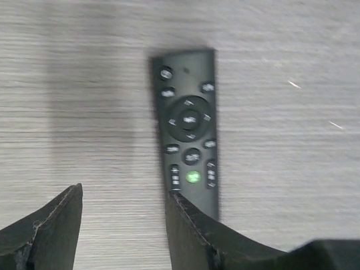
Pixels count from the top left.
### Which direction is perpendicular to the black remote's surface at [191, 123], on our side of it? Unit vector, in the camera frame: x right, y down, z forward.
(0.23, 0.28, -0.93)

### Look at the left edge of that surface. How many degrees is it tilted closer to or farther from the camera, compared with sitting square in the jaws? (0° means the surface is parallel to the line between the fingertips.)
4 degrees closer

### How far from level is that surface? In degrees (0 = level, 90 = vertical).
1 degree

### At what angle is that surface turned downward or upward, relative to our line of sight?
14 degrees down

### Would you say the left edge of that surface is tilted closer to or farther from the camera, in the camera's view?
closer

